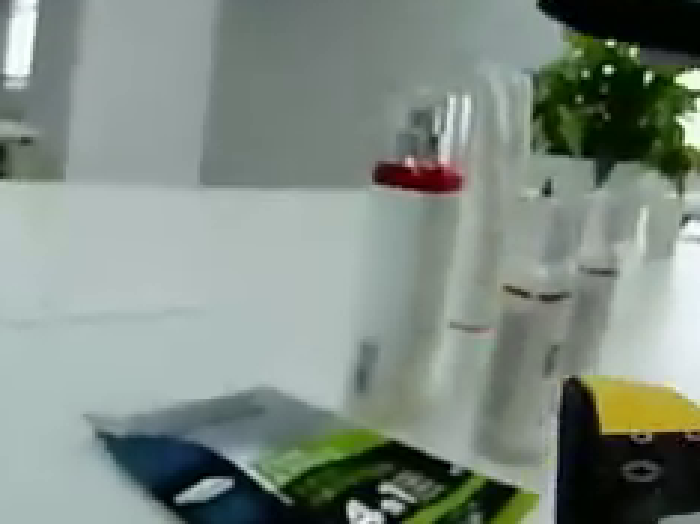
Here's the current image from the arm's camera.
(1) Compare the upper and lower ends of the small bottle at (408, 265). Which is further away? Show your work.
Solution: Ends: lower (378, 422); upper (428, 105)
Axis, upper to lower (right, down, forward): x=-0.13, y=0.98, z=0.17
Result: The lower end.
